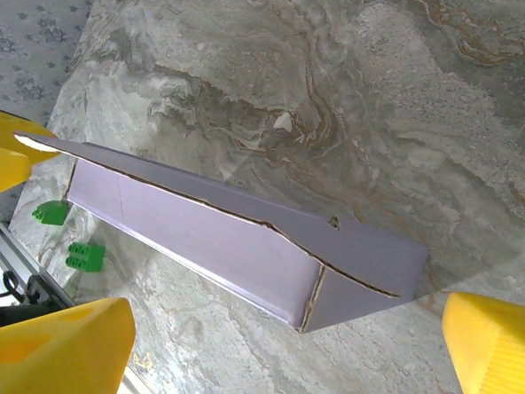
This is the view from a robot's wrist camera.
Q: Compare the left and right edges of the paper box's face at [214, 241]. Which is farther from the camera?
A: Left
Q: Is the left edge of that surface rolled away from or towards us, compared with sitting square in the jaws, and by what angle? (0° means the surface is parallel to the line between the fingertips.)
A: Away by 33 deg
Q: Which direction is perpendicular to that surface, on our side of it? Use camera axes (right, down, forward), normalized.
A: x=-0.60, y=-0.13, z=-0.79
